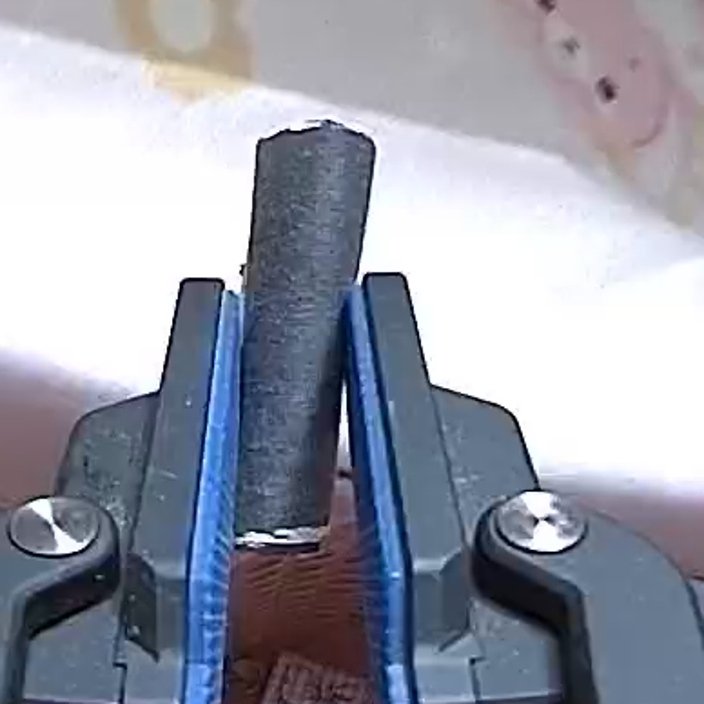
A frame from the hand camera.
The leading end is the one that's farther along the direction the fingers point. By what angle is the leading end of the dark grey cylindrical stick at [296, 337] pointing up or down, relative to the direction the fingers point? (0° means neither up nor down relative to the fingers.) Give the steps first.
Ends: upper [314, 122]; lower [277, 551]
Axis, lower to upper (right, down, forward): [0.06, -0.98, 0.20]
Fingers: [-0.07, -0.53, 0.84]
Result: up by 47 degrees

